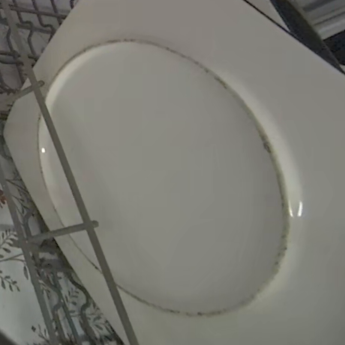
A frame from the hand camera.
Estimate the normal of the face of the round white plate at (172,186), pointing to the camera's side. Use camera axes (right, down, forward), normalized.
[-0.39, 0.17, -0.90]

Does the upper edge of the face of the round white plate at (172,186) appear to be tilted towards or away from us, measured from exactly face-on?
towards

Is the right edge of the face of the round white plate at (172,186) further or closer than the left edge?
closer

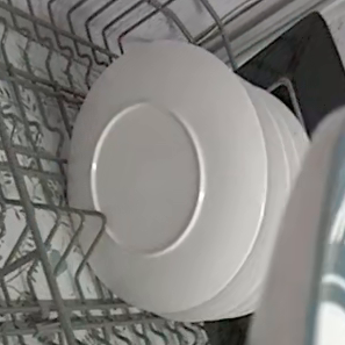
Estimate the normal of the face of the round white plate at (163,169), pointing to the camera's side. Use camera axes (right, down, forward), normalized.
[-0.55, -0.07, -0.83]

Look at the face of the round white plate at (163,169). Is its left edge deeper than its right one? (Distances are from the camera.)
yes

